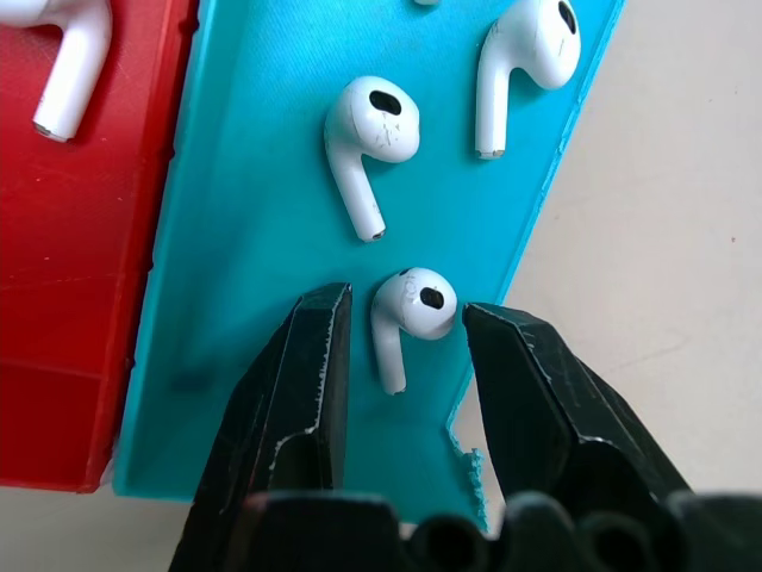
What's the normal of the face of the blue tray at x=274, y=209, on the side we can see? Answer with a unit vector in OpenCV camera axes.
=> [0.22, 0.29, -0.93]
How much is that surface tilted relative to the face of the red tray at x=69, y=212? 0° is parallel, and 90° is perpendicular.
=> 5 degrees.
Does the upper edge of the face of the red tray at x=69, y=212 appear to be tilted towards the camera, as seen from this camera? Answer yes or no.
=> Yes.
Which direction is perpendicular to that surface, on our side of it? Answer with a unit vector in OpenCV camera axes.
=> [0.15, 0.31, -0.94]
